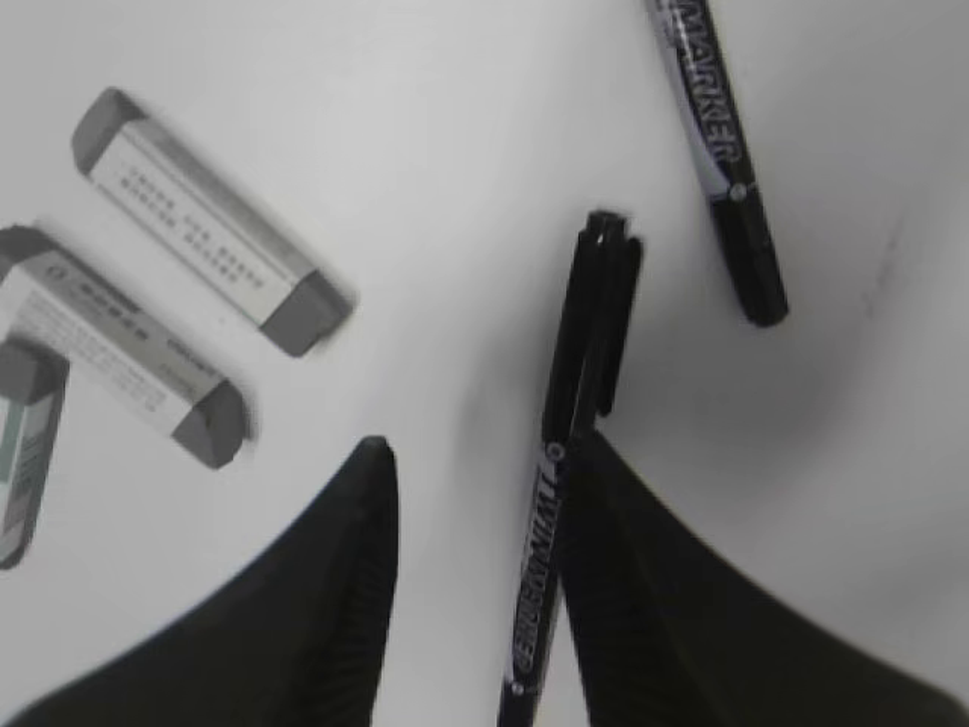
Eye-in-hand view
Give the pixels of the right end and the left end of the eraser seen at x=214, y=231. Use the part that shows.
x=329, y=334 and x=81, y=113
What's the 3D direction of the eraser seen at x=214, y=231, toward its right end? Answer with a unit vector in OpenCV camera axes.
(0.72, 0.67, 0.17)
